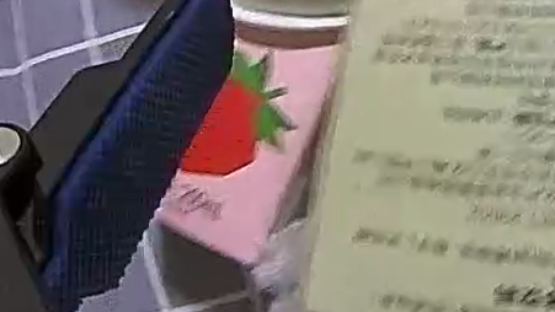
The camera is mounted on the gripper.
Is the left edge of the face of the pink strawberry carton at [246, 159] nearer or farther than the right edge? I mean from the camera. farther
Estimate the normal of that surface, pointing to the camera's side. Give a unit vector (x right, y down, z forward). (-0.27, -0.19, -0.94)
